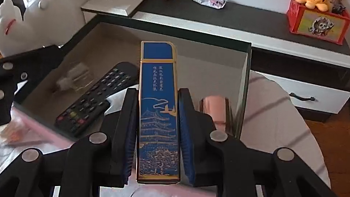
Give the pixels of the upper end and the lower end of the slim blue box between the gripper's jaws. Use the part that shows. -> [159, 41] and [158, 183]
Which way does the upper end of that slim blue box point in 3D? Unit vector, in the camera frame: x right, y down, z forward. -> (-0.04, -0.88, 0.47)
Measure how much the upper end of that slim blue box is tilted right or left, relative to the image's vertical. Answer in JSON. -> {"direction": "none", "degrees": 0}
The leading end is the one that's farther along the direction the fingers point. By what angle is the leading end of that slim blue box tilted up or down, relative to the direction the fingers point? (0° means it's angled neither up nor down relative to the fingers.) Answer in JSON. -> {"direction": "up", "degrees": 32}
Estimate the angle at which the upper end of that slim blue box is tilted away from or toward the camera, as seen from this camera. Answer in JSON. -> {"direction": "away", "degrees": 27}
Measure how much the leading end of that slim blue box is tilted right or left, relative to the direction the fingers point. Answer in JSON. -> {"direction": "right", "degrees": 1}
